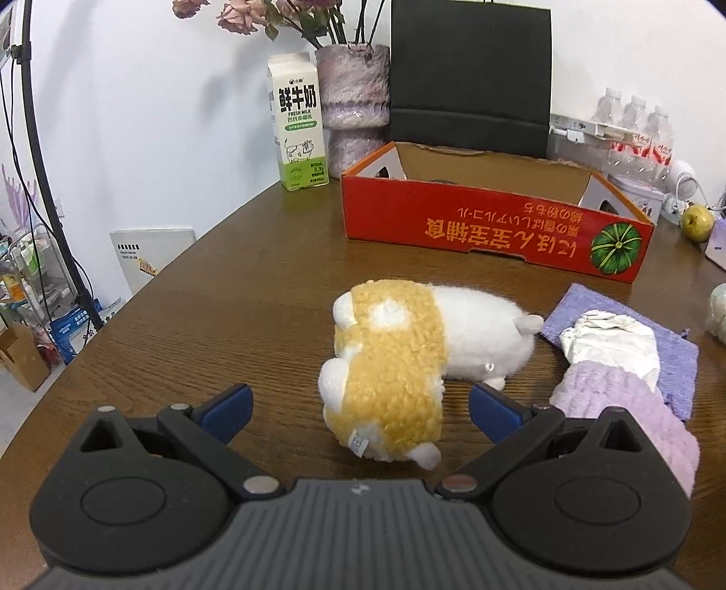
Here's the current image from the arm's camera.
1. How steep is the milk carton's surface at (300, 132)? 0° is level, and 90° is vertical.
89 degrees
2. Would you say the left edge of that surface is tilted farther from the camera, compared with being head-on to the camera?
no
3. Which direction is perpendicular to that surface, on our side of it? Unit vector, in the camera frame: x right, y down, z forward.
[0.38, 0.51, -0.77]
